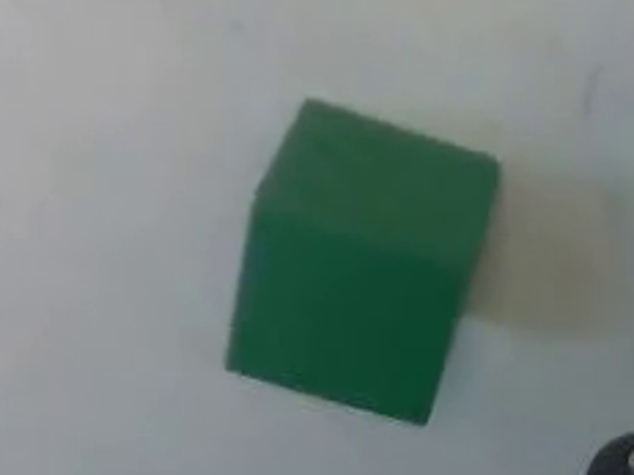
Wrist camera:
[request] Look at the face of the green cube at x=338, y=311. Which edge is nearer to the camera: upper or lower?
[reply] the upper edge
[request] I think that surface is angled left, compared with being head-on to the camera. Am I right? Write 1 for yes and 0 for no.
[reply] 1
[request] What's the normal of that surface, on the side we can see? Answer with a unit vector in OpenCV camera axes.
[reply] [-0.23, 0.51, -0.83]
